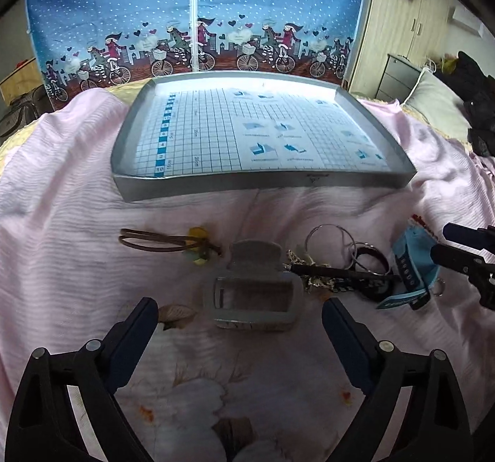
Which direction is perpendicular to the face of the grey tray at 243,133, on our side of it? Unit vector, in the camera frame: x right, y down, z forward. (0.12, -0.48, -0.87)
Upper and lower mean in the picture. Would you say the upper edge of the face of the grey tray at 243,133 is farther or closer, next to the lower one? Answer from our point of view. farther
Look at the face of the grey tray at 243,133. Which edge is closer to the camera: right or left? left
